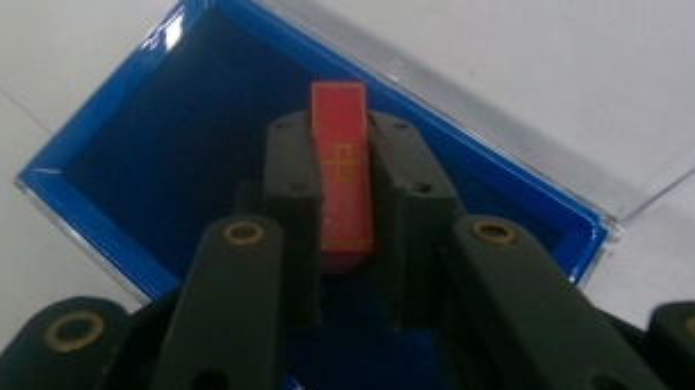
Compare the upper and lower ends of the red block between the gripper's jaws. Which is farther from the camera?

The upper end

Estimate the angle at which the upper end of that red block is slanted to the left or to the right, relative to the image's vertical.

To the left by 4 degrees

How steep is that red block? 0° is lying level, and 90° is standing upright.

3 degrees

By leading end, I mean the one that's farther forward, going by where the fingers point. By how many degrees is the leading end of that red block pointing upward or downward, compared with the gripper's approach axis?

Upward by 48 degrees

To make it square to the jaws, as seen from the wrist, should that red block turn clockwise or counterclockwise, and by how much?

Turn it clockwise by 2 degrees

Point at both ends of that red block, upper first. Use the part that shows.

(337, 81) and (351, 272)

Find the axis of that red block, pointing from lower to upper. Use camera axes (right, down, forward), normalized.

[-0.07, -0.96, 0.27]

